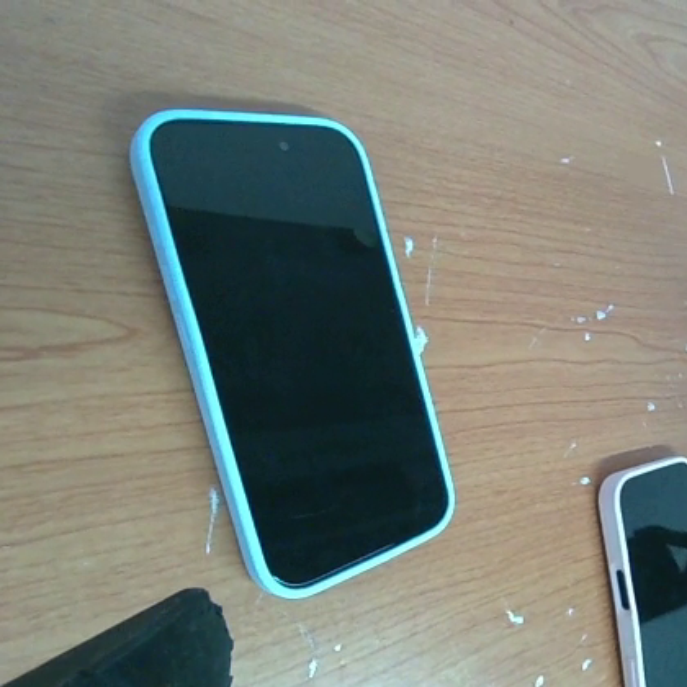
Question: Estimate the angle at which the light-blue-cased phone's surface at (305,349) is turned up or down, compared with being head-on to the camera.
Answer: up by 9 deg

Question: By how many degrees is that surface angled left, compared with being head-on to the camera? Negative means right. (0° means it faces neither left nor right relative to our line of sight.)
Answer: -25

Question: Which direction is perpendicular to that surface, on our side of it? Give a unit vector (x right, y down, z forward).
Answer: [0.46, -0.15, -0.87]

